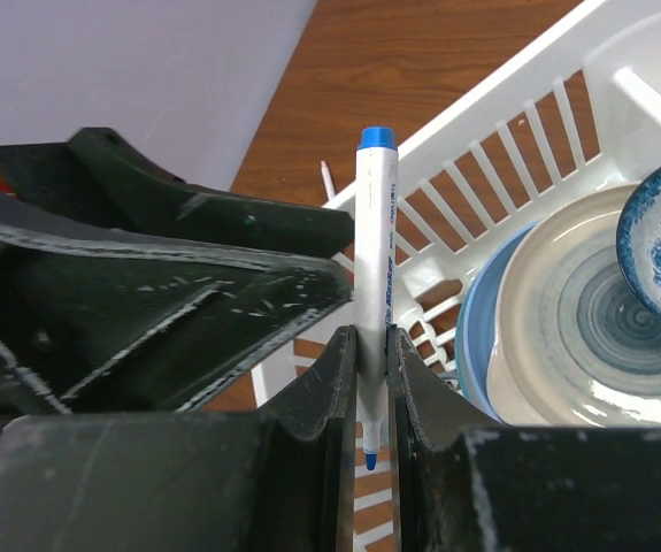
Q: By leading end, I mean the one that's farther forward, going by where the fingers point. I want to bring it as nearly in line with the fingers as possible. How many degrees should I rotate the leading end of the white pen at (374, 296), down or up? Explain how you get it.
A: Ends: upper (377, 126); lower (371, 469)
Axis, lower to upper (right, down, forward): (0.00, -0.99, -0.12)
Fingers: (0.07, -0.76, 0.65)
Result: turn it down by 48 degrees
